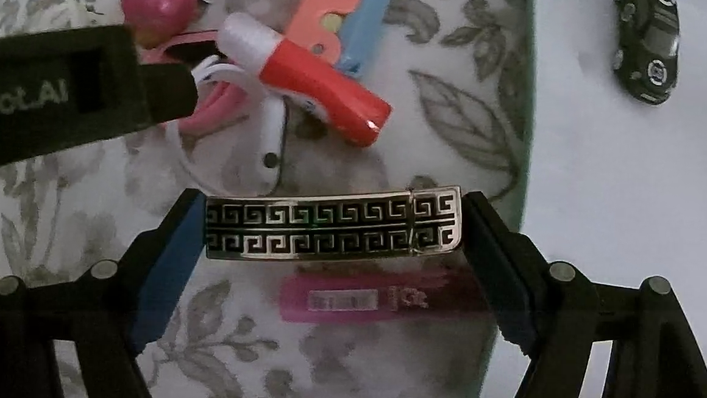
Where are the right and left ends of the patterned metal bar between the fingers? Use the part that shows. (462, 216) and (205, 231)
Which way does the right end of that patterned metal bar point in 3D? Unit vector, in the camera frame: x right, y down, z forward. x=1.00, y=-0.07, z=0.01
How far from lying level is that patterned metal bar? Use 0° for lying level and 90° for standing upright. 8°.
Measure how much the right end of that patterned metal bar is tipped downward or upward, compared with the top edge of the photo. Up by 3°.
